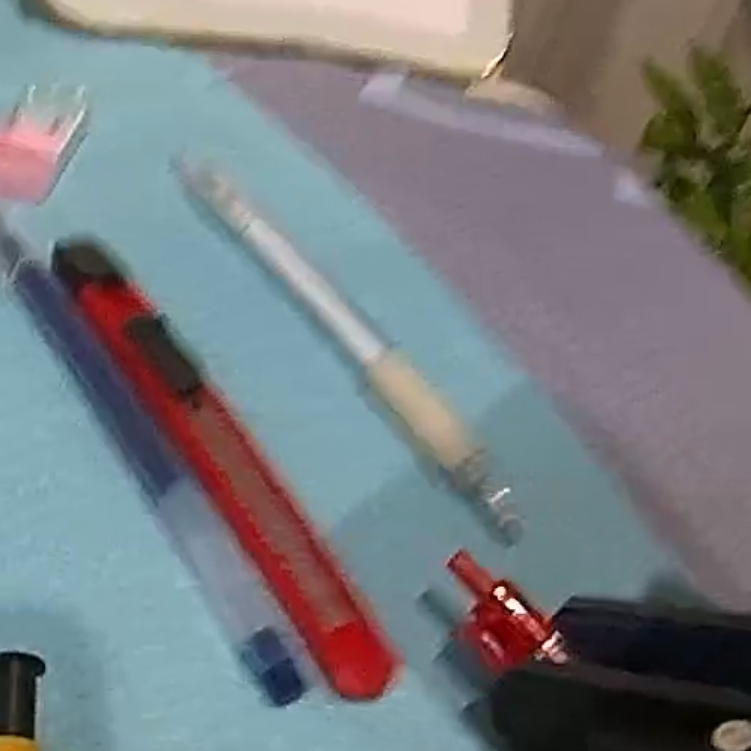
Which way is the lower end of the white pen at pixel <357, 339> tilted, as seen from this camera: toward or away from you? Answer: toward me
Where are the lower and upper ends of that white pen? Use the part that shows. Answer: <520, 534> and <178, 158>
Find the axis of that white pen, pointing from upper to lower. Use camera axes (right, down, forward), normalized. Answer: [0.60, 0.67, -0.43]
